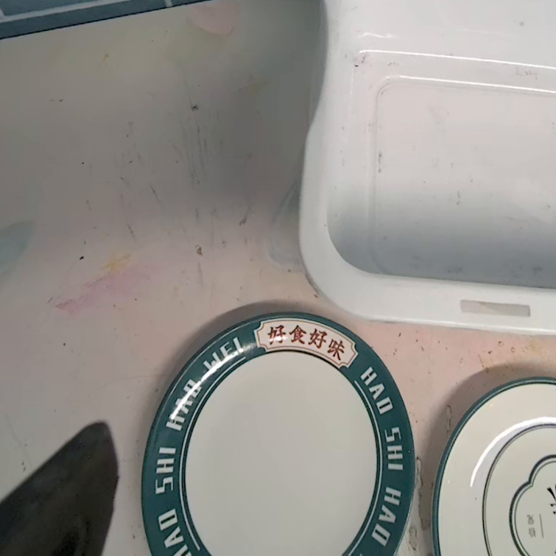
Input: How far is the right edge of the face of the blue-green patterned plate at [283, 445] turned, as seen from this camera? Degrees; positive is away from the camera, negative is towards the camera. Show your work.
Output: Normal (right, down, forward): (-0.05, -0.25, -0.97)
Result: -2
